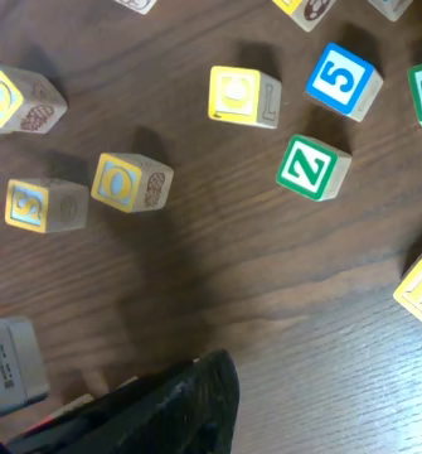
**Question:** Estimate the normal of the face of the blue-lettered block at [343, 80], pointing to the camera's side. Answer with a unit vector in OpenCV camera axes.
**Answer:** x=-0.54, y=0.13, z=-0.83

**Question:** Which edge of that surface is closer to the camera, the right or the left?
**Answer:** the right edge

